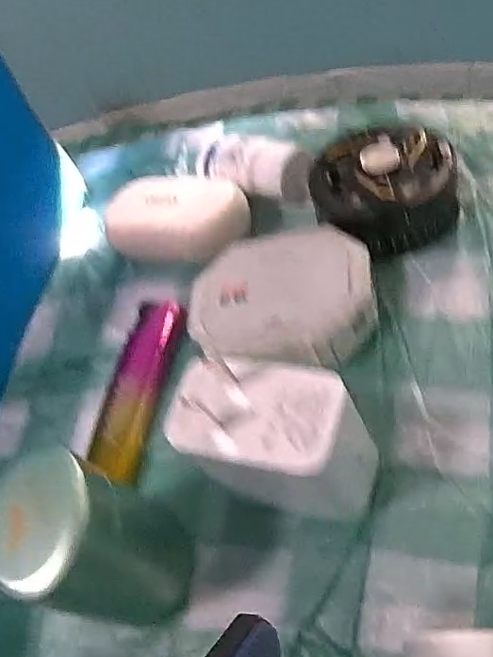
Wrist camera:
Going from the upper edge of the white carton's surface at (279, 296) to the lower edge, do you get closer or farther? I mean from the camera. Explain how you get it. Normal (right, down, forward): x=-0.35, y=-0.53, z=-0.77
Result: closer
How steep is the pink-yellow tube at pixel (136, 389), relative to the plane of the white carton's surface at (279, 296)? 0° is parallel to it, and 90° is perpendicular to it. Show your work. Ends: lower (109, 482); upper (169, 298)
Axis, upper to lower (right, down, forward): x=-0.27, y=0.86, z=-0.43
Other normal: x=-0.35, y=-0.53, z=-0.77
Result: 2°
